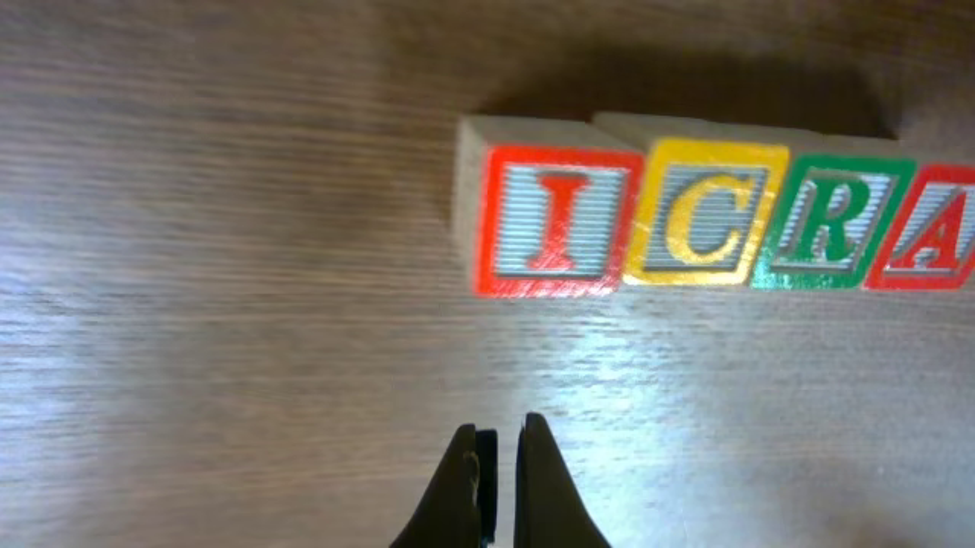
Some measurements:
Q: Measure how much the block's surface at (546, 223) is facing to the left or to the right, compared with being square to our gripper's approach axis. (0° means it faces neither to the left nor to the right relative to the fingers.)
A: 11 degrees to the right
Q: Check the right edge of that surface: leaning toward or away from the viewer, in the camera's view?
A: Away from the viewer
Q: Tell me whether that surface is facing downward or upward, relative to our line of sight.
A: Downward
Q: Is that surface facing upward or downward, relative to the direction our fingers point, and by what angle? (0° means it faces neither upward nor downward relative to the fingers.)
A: 1 degree downward
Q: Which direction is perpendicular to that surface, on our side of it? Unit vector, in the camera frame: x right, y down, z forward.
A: (0.19, 0.45, -0.87)
